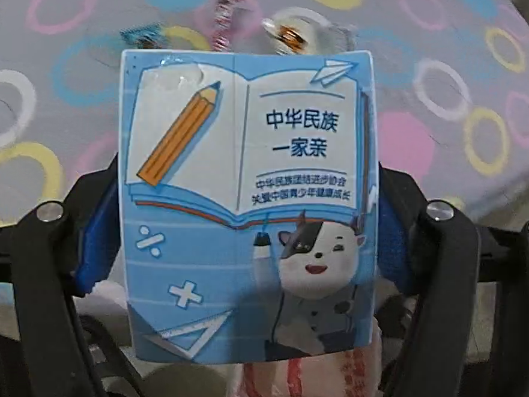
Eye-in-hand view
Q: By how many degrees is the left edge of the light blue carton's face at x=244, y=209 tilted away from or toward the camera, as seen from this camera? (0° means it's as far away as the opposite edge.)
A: Toward by 4°.
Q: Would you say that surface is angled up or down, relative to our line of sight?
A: Down.
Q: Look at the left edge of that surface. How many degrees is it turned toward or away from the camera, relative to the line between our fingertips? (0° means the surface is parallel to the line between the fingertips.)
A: Toward by 3°.
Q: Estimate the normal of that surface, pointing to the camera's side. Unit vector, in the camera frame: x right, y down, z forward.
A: (0.11, 0.13, -0.98)
